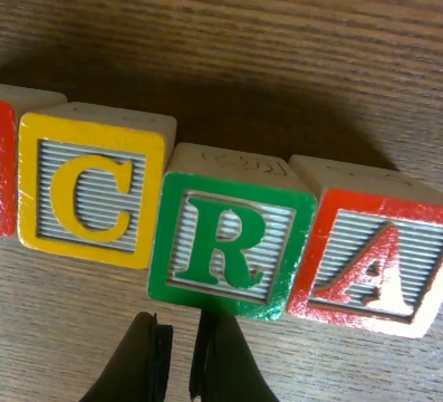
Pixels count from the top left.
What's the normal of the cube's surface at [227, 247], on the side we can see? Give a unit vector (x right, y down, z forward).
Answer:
[0.06, 0.36, -0.93]
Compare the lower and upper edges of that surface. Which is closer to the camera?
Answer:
Upper.
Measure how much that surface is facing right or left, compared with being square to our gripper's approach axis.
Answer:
Left by 5 degrees.
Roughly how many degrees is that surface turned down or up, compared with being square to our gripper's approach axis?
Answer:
Up by 3 degrees.
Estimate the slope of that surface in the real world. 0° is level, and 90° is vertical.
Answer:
2 degrees.
